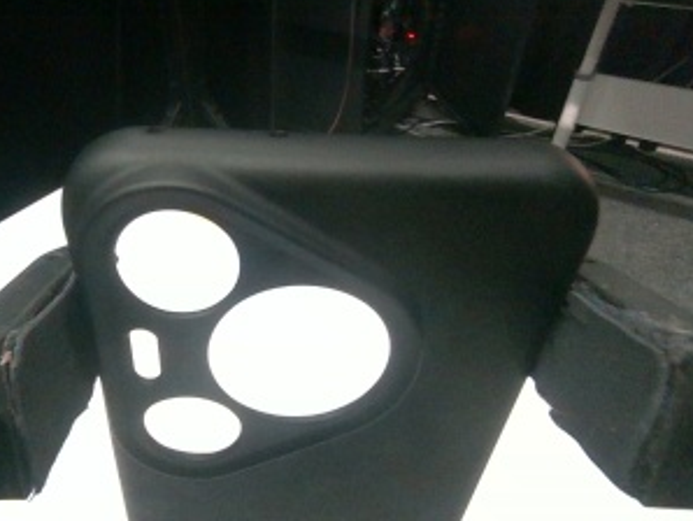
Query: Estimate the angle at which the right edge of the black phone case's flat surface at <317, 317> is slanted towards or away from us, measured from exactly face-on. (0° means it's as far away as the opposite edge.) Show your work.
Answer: Normal (right, down, forward): [0.15, 0.44, -0.89]
Result: away by 6 degrees
